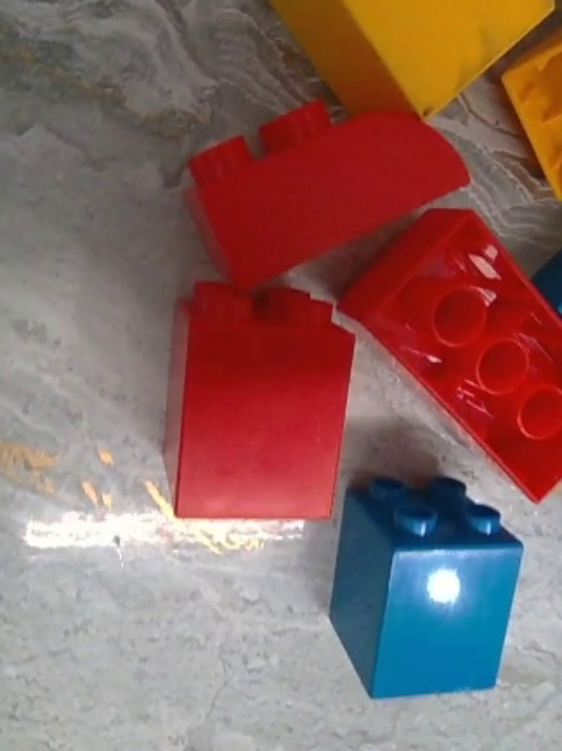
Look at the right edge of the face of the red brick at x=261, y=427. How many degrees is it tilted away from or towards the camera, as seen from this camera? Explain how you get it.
Normal (right, down, forward): (0.20, 0.23, -0.95)
Result: 11° away.

